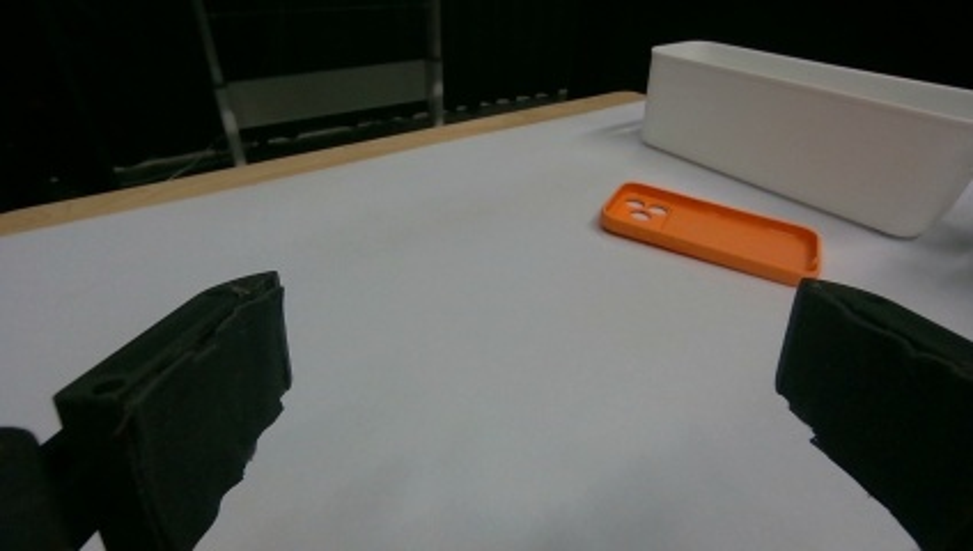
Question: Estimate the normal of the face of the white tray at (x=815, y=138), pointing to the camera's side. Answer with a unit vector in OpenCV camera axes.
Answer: [-0.78, 0.38, -0.49]

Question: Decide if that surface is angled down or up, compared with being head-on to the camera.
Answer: down

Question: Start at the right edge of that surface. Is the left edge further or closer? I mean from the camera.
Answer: further

